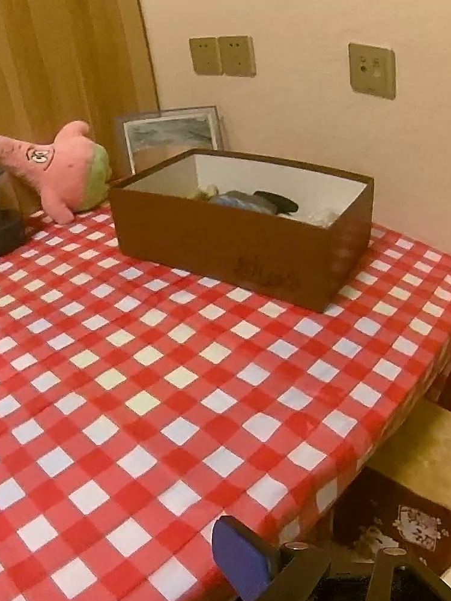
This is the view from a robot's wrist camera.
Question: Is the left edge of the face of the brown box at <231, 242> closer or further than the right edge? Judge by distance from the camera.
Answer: further

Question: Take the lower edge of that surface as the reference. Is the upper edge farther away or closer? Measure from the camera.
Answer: closer

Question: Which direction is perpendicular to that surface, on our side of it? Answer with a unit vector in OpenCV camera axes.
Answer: [-0.51, 0.49, -0.71]

